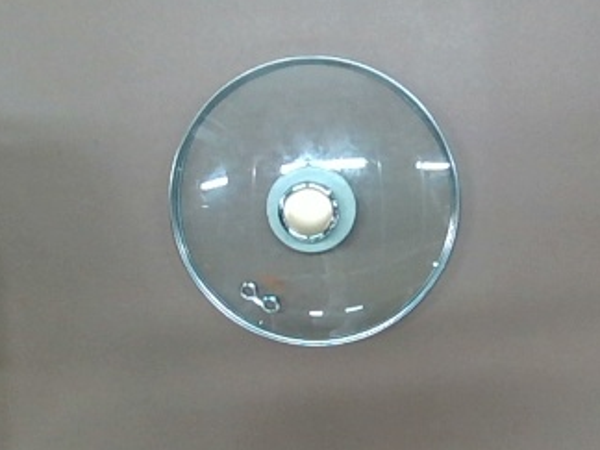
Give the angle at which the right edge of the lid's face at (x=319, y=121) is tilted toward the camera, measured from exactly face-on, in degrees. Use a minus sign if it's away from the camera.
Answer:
4
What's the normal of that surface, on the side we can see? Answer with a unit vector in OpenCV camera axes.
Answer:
(-0.10, 0.10, -0.99)
